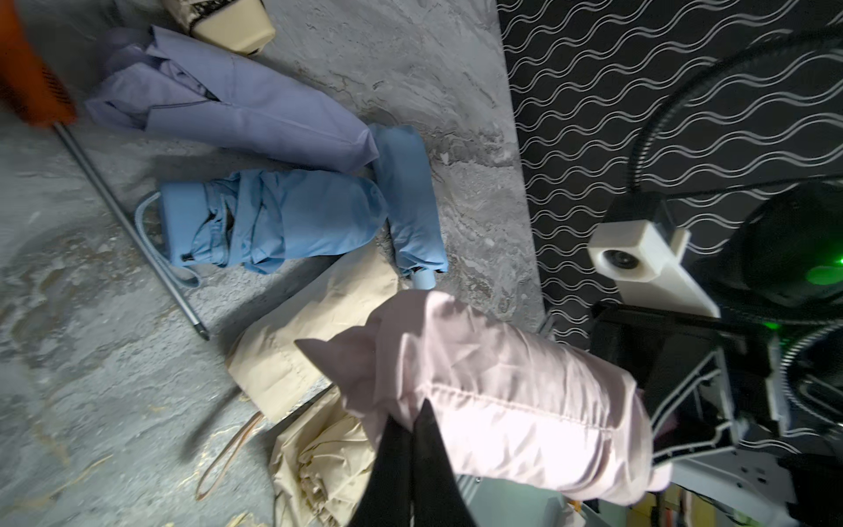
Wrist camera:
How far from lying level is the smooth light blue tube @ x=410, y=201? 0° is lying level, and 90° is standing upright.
3 degrees
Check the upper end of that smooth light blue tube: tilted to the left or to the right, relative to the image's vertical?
left
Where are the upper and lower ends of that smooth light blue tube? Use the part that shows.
x=393, y=118 and x=426, y=277
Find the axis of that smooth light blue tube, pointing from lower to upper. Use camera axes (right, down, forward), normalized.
(-0.22, -0.97, -0.14)
